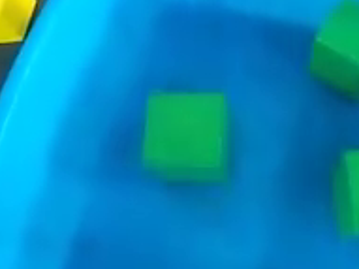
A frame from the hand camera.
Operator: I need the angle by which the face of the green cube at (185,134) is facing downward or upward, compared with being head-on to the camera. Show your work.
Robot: Normal (right, down, forward): [-0.20, -0.27, -0.94]
Result: Upward by 16°.
